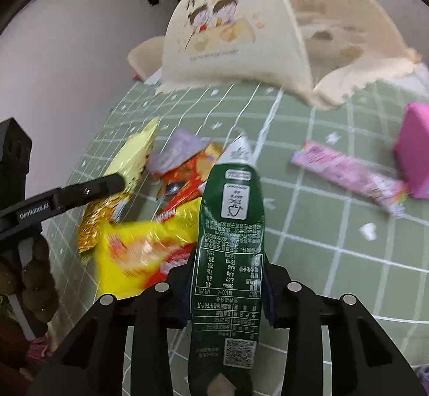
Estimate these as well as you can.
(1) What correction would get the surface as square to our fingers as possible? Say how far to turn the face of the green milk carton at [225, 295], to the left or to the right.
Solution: Turn it left by 3 deg
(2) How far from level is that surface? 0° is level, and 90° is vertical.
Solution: 21 deg
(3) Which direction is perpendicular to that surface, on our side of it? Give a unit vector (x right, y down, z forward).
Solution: [-0.01, -0.45, -0.89]
